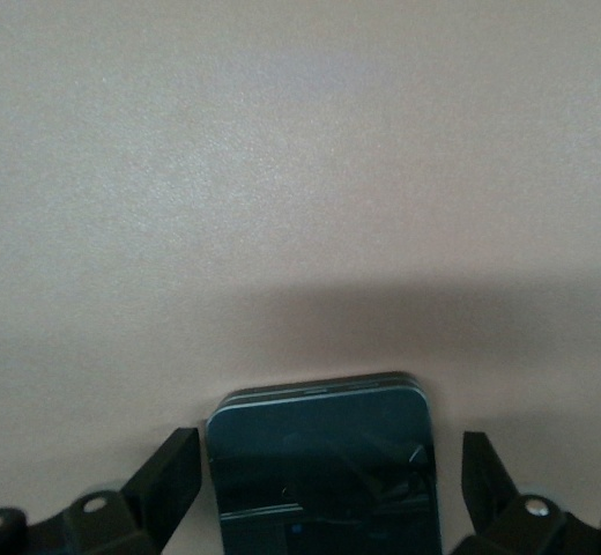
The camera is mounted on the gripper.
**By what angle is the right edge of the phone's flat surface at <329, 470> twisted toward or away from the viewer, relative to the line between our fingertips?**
away by 4 degrees

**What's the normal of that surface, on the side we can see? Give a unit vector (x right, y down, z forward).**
(-0.06, 0.06, -1.00)

